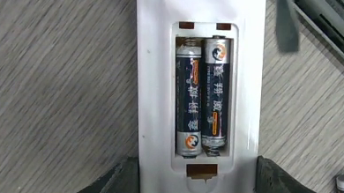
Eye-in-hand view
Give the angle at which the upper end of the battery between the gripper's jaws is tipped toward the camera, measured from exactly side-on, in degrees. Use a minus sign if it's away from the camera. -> 8
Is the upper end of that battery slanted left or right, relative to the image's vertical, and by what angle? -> Left by 1°
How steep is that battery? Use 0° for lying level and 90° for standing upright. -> 0°
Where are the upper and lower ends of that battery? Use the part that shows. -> (186, 38) and (189, 157)
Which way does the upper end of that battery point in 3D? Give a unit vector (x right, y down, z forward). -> x=-0.03, y=-0.99, z=-0.13
